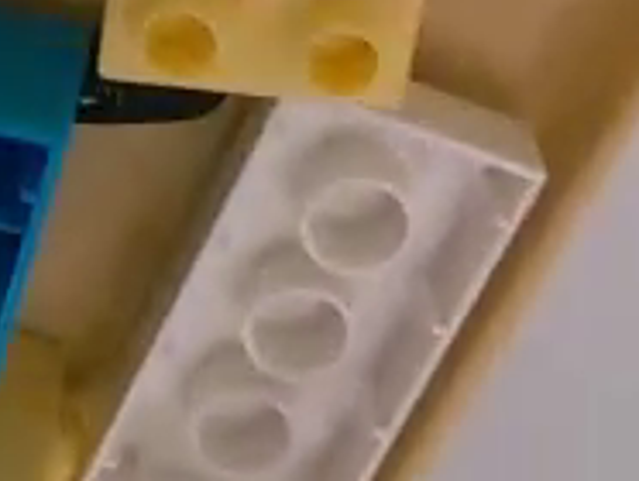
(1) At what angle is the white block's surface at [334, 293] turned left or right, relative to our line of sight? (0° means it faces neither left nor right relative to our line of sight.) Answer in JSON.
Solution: {"direction": "right", "degrees": 4}
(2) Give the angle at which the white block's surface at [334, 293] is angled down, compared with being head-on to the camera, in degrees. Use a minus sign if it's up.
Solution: 41
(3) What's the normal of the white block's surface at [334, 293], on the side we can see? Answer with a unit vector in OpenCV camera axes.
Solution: (0.04, 0.63, -0.78)
